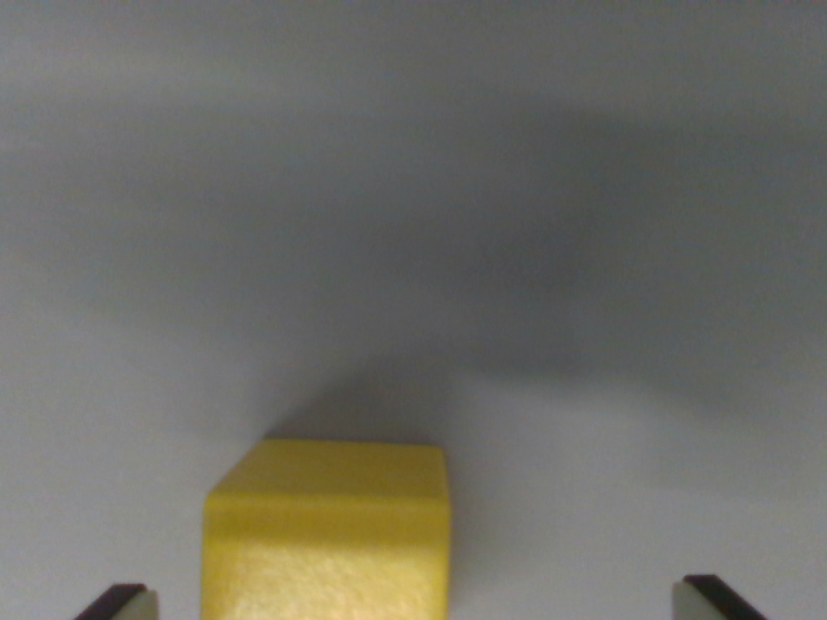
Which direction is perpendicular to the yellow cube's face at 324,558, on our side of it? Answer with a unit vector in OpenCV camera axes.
x=0.04, y=0.00, z=-1.00
